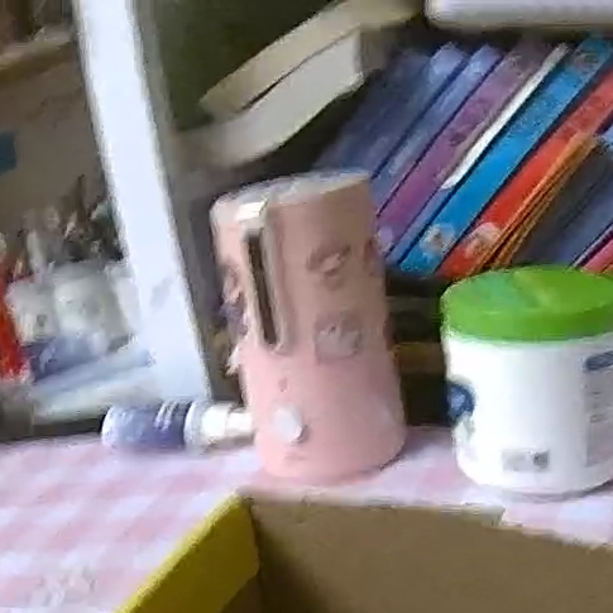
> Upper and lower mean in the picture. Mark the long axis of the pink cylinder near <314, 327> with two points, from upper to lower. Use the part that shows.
<288, 177> and <342, 479>
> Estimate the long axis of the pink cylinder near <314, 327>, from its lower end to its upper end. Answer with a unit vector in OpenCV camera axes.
(-0.19, -0.96, -0.23)
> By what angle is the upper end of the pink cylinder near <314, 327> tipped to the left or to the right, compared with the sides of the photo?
10° to the left
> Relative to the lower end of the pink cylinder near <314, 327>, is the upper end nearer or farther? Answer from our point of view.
nearer
